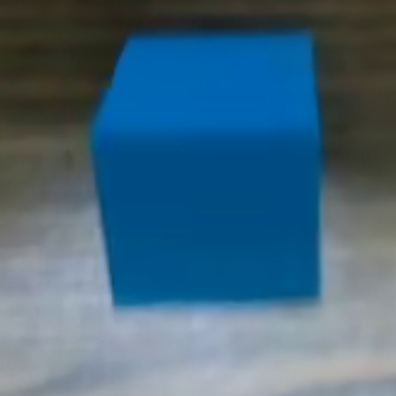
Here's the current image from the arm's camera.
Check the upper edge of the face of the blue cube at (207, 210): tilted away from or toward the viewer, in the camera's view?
toward
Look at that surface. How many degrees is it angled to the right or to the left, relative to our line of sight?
left by 4°
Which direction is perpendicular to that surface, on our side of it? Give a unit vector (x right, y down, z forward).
x=-0.07, y=0.54, z=-0.84
